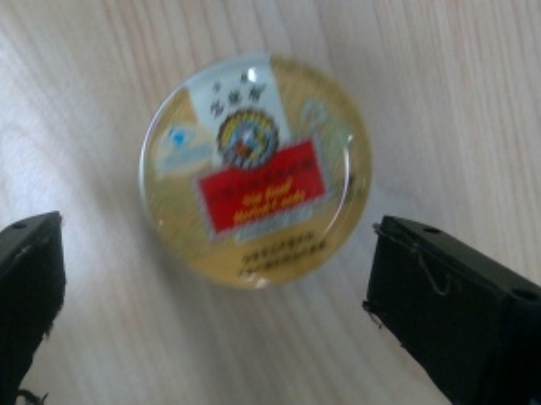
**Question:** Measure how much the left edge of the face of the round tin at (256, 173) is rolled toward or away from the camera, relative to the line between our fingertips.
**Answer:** toward the camera by 4°

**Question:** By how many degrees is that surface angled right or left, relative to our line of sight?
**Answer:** right by 16°

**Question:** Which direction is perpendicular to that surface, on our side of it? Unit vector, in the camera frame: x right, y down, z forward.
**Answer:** (0.30, 0.17, -0.94)

